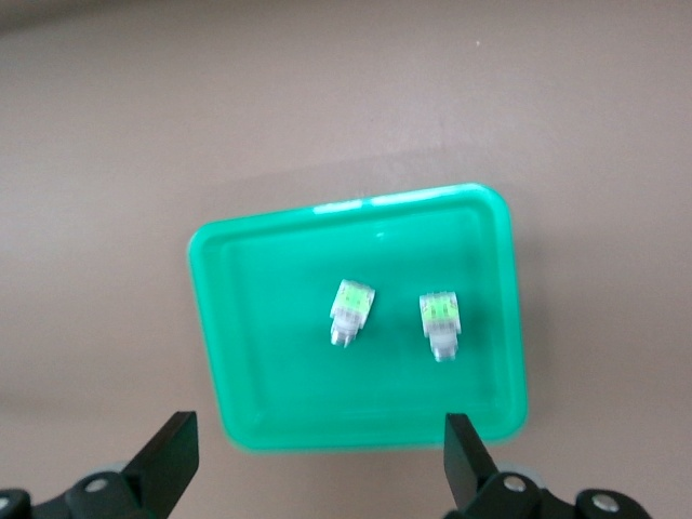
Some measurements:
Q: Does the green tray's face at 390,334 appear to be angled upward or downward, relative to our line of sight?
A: down
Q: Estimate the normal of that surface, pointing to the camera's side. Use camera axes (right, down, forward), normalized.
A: x=-0.17, y=0.18, z=-0.97
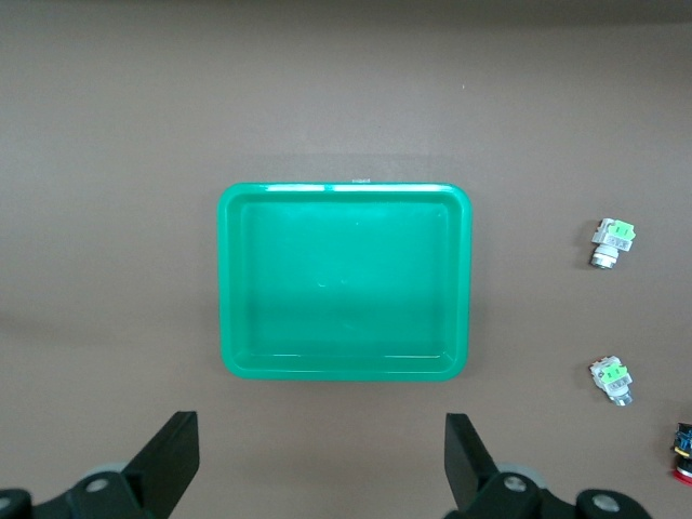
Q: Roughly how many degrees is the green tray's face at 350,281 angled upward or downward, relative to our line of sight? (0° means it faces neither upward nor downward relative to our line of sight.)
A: down by 10°
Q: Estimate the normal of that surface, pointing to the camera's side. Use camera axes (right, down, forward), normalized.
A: x=-0.03, y=0.12, z=-0.99
